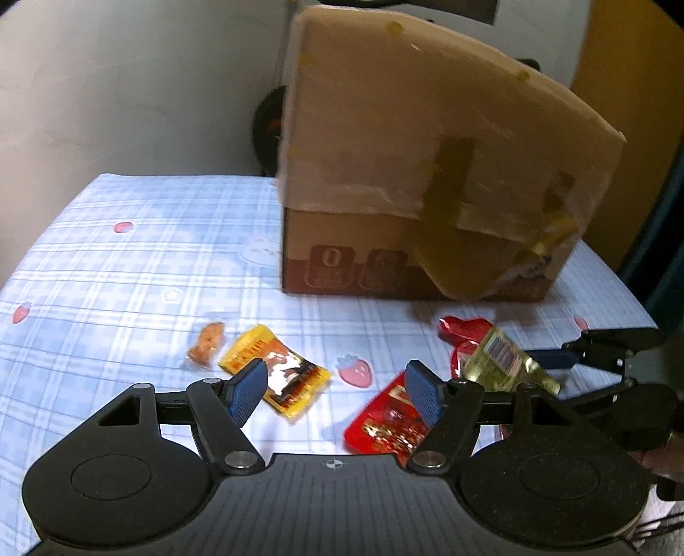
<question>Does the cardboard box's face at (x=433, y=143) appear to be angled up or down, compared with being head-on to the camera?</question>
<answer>Down</answer>
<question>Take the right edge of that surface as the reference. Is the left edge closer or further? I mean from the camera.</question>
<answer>Closer</answer>
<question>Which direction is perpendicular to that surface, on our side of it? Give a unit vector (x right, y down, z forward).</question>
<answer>(0.09, 0.66, -0.74)</answer>
